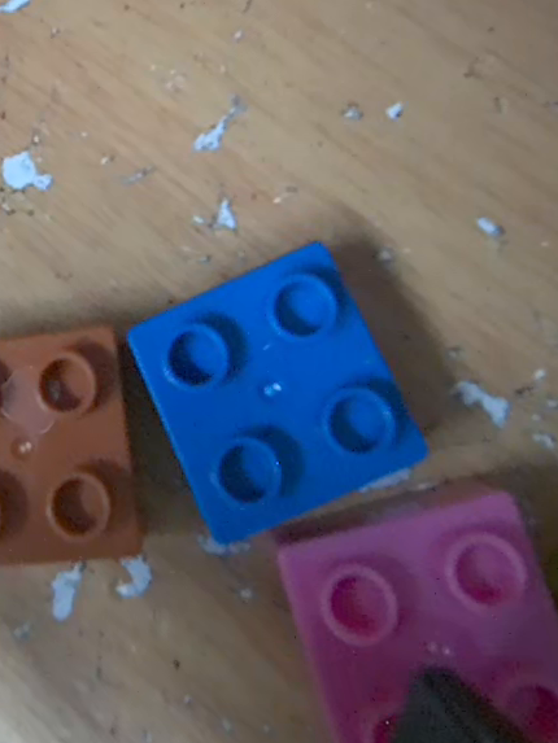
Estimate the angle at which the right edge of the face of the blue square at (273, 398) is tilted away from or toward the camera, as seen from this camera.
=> Away from the camera by 7°.
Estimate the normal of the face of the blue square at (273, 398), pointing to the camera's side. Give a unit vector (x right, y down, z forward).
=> x=0.12, y=-0.06, z=-0.99
